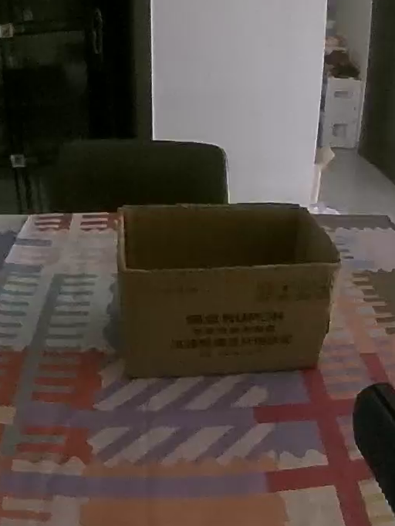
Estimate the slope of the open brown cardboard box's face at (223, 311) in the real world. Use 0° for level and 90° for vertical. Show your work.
Normal (right, down, forward): (0.10, 0.54, -0.84)
Up: (0.03, -0.86, -0.52)
Result: 89 degrees
